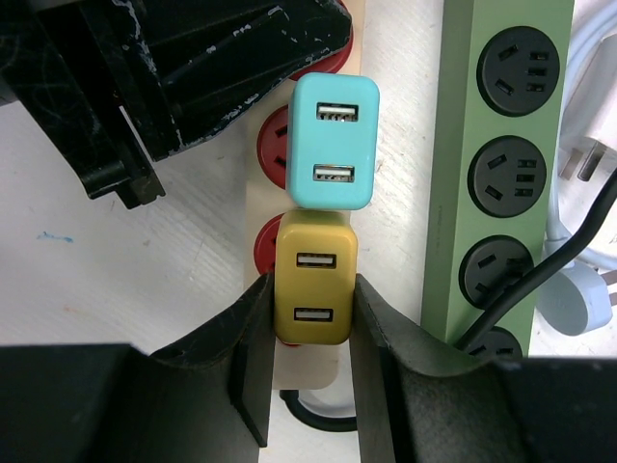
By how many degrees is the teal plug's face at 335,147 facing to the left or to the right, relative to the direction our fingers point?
Right by 5 degrees.
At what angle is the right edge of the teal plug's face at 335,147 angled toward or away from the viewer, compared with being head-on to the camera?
Away by 6 degrees.
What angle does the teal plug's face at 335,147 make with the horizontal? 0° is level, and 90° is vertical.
5 degrees.
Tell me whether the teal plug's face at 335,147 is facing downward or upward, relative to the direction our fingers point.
Up.
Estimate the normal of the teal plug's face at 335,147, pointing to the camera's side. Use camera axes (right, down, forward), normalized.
x=0.04, y=0.23, z=-0.97
